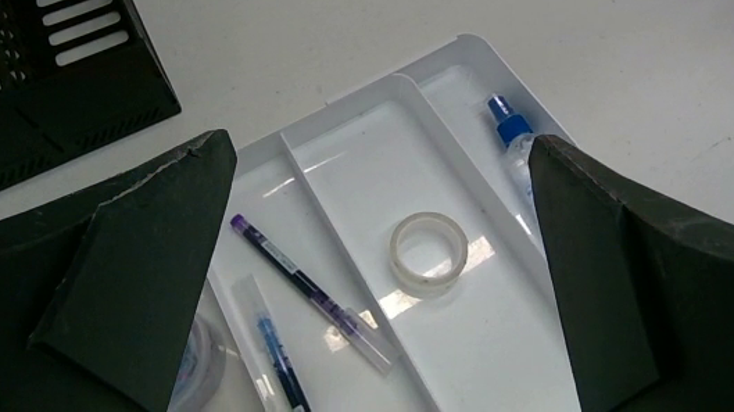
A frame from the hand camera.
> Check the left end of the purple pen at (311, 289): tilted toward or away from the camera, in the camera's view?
away from the camera
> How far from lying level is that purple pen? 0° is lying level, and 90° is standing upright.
2°
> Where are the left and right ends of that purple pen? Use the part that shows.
(232, 218) and (393, 364)
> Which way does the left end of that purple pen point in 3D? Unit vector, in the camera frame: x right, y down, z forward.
x=-0.76, y=-0.62, z=0.18
